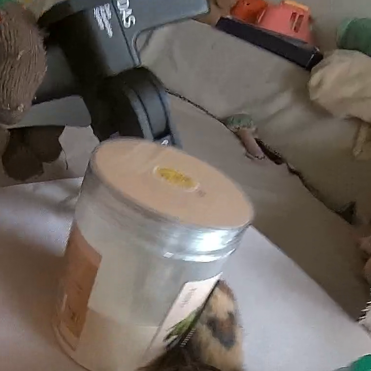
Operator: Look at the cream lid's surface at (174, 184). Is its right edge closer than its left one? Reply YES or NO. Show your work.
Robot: Normal (right, down, forward): [0.37, -0.82, -0.44]
Result: NO
